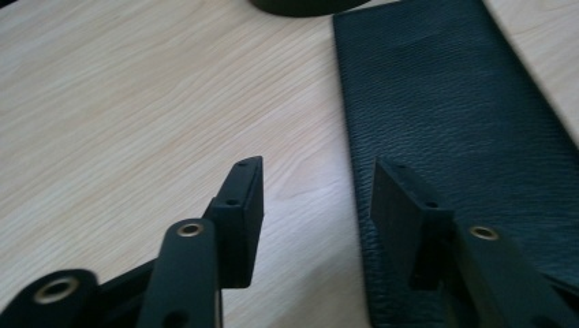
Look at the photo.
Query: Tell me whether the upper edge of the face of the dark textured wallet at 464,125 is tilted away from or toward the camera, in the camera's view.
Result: Away.
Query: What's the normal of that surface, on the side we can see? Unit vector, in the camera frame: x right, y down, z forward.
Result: [-0.20, -0.48, -0.86]
